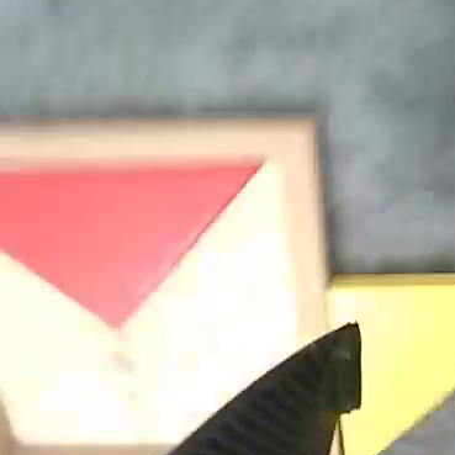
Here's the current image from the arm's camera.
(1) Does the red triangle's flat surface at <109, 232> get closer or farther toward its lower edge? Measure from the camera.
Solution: farther
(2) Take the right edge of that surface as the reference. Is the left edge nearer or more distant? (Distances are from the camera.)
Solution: more distant
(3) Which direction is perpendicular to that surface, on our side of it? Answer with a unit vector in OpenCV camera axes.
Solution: (-0.35, 0.40, -0.85)
